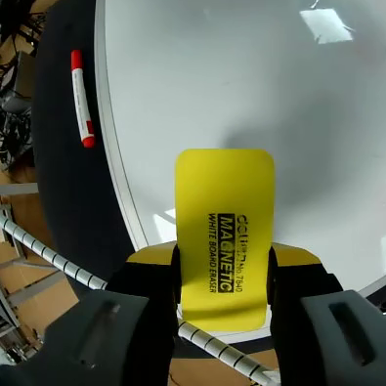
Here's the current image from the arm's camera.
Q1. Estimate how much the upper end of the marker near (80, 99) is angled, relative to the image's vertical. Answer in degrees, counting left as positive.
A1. 9

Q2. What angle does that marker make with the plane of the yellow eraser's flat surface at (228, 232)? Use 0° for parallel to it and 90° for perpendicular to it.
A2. 3 degrees

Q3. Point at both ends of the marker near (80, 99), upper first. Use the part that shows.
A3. (75, 49) and (90, 147)

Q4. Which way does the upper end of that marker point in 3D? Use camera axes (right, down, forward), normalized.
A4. x=-0.40, y=-0.92, z=-0.02

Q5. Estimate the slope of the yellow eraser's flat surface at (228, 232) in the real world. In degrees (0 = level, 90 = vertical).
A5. 8 degrees

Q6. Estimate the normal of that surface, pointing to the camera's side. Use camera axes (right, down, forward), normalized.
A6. x=-0.14, y=0.03, z=-0.99

